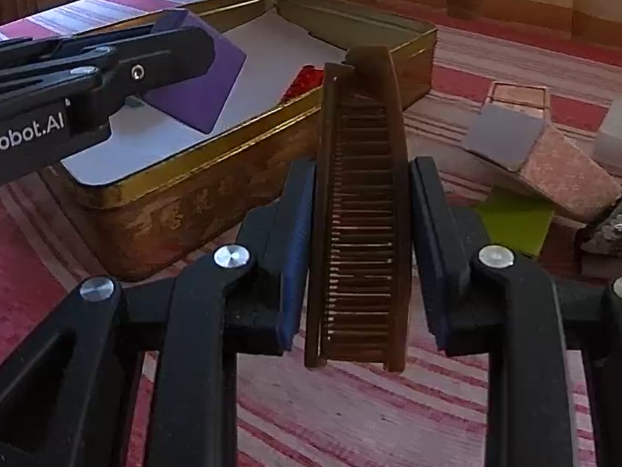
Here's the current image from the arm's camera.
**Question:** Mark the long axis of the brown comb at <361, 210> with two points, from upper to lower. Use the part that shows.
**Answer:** <360, 44> and <362, 373>

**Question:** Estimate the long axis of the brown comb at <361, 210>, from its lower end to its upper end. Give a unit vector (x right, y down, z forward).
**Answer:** (0.06, -0.91, 0.41)

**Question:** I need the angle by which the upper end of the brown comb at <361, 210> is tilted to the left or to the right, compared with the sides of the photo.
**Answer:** 0 degrees

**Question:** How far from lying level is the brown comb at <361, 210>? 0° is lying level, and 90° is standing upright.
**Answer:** 21 degrees

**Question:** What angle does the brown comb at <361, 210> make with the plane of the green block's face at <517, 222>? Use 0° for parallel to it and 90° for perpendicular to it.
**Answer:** 20 degrees

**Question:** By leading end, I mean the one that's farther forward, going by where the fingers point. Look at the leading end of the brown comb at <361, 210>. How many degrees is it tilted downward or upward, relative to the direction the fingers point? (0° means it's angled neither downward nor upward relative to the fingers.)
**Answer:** 28 degrees upward

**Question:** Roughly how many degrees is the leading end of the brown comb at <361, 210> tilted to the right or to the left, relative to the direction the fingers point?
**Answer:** 0 degrees

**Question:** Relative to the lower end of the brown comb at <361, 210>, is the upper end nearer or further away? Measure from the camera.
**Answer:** Further away

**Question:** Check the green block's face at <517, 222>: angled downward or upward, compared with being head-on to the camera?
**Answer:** Upward

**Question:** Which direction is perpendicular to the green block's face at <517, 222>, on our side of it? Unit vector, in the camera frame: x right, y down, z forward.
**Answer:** (-0.03, -0.70, -0.72)

